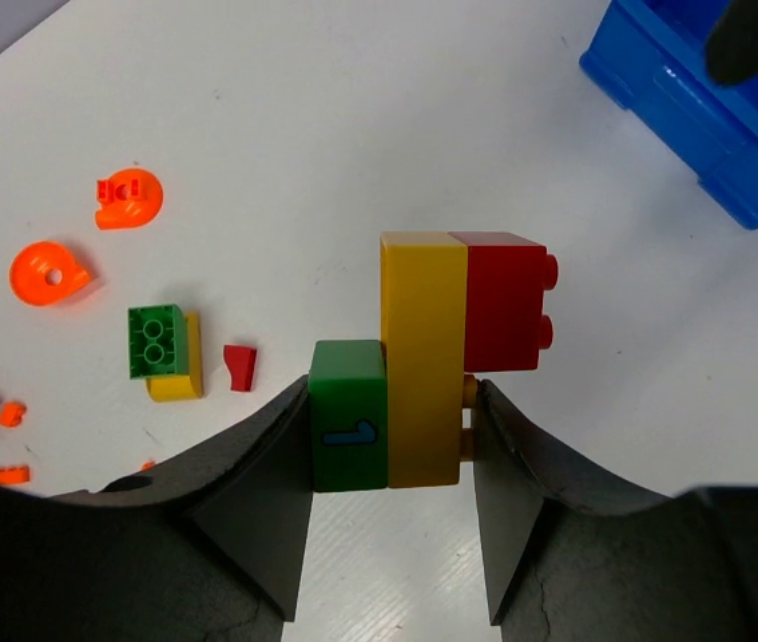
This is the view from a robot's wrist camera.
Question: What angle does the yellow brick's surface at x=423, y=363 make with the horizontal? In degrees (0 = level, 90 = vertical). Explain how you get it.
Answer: Normal (right, down, forward): [0.04, 0.26, -0.96]
Up: [-0.07, -0.13, -0.99]
Result: 24 deg

